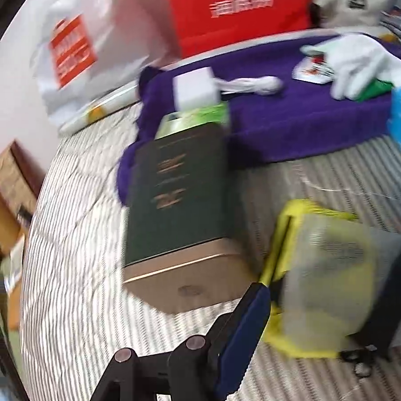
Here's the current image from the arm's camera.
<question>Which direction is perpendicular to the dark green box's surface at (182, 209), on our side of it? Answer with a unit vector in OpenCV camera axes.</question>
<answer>[-0.35, -0.59, -0.73]</answer>
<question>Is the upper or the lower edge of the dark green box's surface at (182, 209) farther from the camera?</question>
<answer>the upper edge</answer>
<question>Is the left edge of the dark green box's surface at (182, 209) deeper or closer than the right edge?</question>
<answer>deeper</answer>
